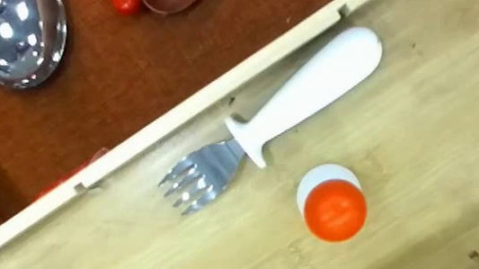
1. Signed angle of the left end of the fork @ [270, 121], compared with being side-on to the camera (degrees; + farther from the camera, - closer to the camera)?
13
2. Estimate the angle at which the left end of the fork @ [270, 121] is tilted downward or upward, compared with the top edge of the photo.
39° downward.
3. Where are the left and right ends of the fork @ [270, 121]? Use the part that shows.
[169, 202] and [376, 35]
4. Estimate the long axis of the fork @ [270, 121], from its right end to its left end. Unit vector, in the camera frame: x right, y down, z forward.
x=-0.75, y=0.60, z=0.27
